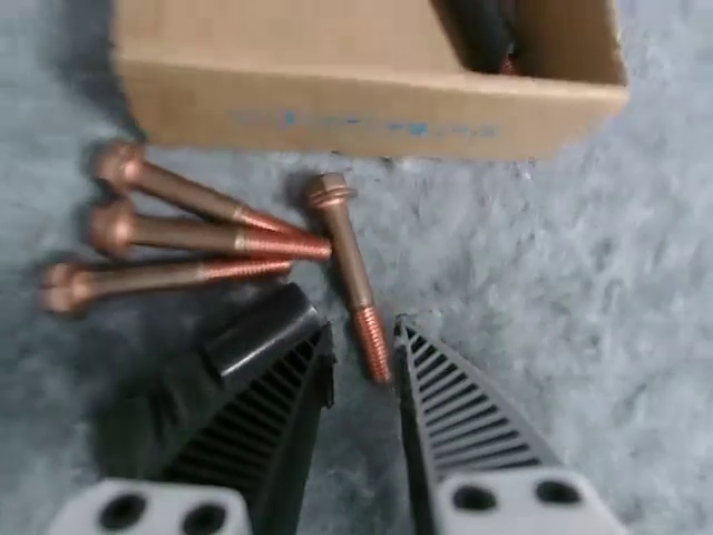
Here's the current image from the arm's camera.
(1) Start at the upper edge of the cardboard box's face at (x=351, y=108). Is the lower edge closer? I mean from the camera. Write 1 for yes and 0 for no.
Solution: 0
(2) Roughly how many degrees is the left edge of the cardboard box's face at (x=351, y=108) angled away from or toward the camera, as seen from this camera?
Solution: Toward by 5 degrees.
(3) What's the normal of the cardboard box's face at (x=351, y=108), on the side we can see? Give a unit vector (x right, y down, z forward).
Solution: (0.05, 0.98, -0.19)
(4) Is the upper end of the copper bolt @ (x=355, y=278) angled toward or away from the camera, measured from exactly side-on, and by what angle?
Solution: Away by 1 degree.
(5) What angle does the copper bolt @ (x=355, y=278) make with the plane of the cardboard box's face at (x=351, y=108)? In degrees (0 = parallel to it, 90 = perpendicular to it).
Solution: 74 degrees.
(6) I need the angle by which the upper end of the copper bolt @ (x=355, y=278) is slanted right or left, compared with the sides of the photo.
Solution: Left by 16 degrees.
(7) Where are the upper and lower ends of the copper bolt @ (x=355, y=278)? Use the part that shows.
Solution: (x=324, y=174) and (x=385, y=383)
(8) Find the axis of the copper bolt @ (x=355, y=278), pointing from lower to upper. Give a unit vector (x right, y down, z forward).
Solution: (-0.28, -0.96, 0.04)
